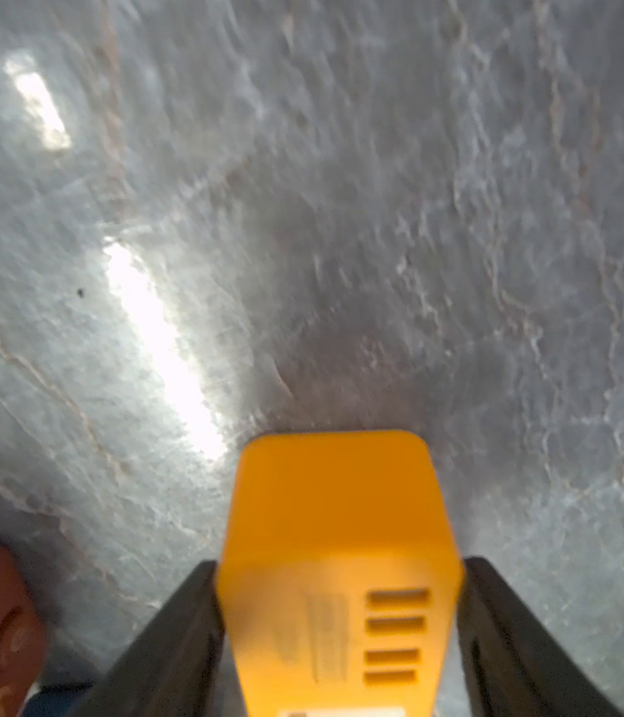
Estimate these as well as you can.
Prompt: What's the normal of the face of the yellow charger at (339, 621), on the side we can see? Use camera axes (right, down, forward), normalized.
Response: (0.00, 0.46, -0.89)

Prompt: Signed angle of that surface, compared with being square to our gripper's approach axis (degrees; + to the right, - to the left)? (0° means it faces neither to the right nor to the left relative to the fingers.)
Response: 2

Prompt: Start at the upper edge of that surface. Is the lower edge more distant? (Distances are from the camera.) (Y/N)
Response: Y

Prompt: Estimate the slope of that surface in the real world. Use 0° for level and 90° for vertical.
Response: 4 degrees

